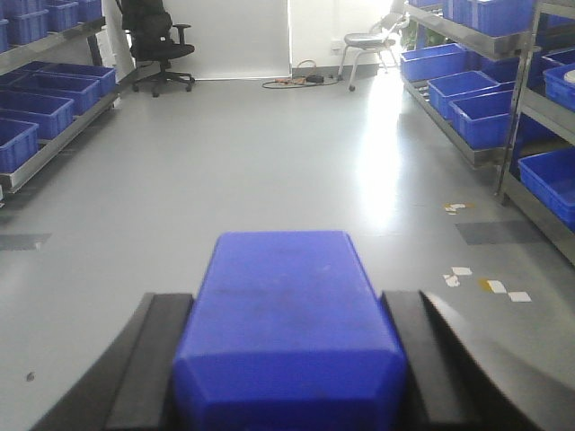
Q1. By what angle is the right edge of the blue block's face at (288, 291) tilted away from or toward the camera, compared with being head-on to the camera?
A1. 2° toward

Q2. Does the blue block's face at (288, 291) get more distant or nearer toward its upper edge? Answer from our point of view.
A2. More distant

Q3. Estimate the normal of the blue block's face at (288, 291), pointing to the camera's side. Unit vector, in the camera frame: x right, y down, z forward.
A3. [-0.02, -0.89, -0.46]

